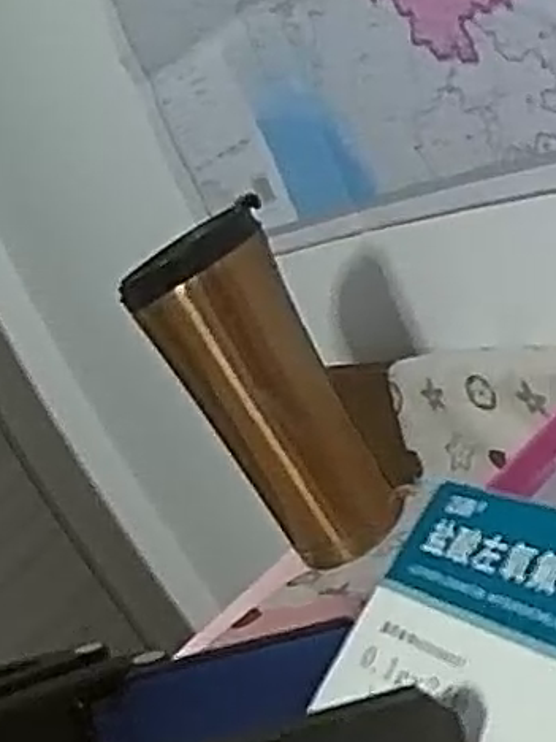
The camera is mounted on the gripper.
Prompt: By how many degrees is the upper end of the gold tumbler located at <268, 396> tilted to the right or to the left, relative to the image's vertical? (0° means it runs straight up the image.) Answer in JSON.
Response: {"direction": "left", "degrees": 29}

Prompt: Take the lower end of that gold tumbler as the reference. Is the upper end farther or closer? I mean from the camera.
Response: Closer.

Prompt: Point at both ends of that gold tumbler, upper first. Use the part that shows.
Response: <183, 234> and <361, 554>

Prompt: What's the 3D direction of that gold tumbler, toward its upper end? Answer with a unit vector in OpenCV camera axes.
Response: (-0.48, -0.84, -0.26)

